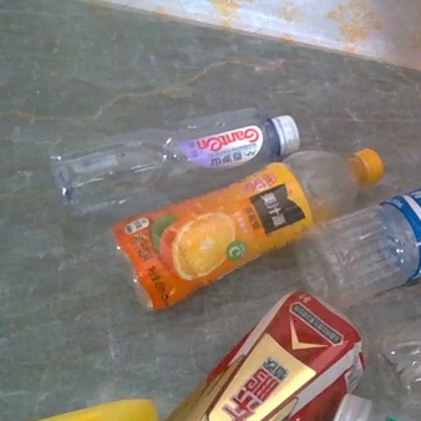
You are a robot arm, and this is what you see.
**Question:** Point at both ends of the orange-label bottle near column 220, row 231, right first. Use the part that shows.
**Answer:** column 303, row 190 and column 129, row 276

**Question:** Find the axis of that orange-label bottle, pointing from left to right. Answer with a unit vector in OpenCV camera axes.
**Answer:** x=0.87, y=-0.44, z=0.23

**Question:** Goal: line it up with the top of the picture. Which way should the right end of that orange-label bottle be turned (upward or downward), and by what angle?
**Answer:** Turn it 26° down

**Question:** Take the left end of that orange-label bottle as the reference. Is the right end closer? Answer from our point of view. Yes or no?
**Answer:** No

